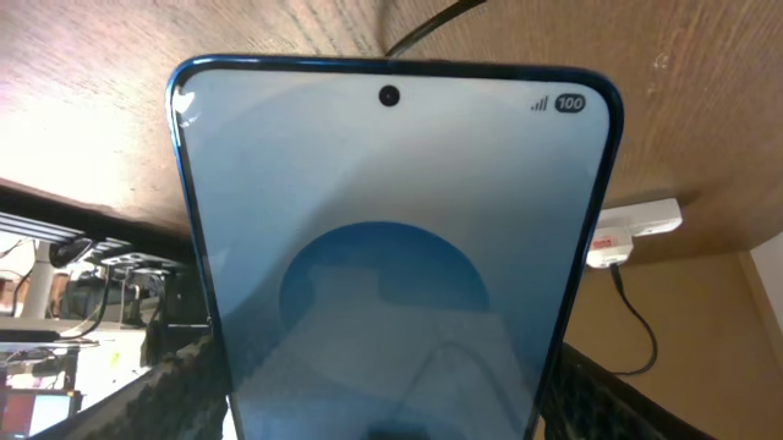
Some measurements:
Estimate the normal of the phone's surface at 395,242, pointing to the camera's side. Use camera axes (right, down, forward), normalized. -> (-0.05, 0.44, -0.90)
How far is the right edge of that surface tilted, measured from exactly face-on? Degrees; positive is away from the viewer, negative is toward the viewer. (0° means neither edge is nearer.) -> -3
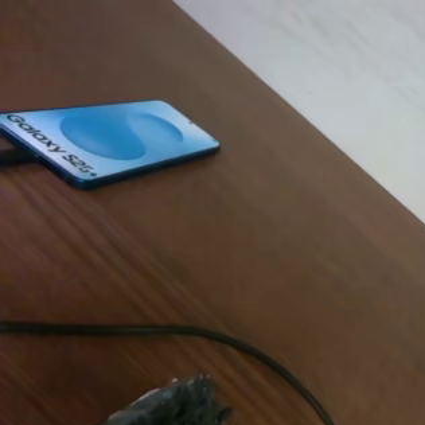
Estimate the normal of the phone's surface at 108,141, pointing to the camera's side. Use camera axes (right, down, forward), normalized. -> (0.36, -0.74, -0.57)
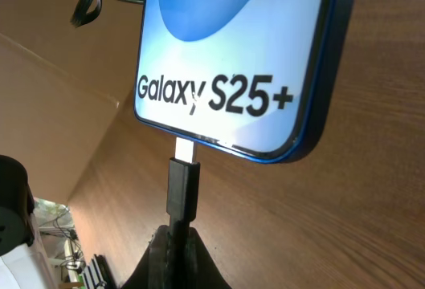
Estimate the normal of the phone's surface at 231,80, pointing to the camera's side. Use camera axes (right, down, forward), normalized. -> (-0.61, -0.01, -0.79)
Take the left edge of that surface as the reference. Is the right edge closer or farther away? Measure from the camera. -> closer
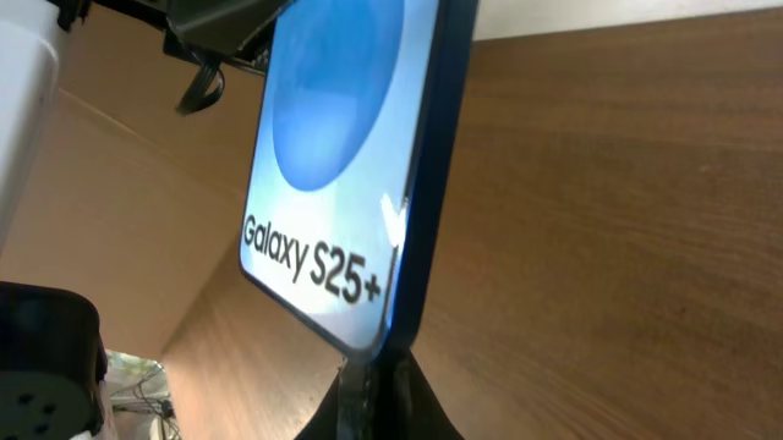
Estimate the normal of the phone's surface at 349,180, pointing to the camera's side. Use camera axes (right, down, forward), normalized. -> (-0.76, -0.12, -0.64)
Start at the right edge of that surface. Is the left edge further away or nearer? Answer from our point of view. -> further away
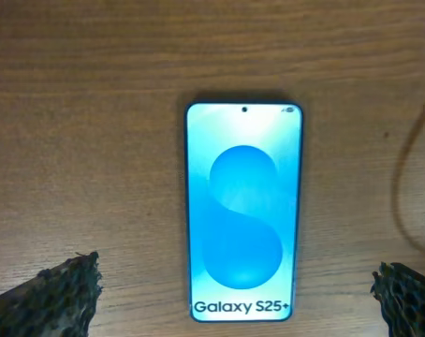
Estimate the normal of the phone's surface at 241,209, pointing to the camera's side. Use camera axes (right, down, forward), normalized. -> (-0.06, 0.21, -0.98)
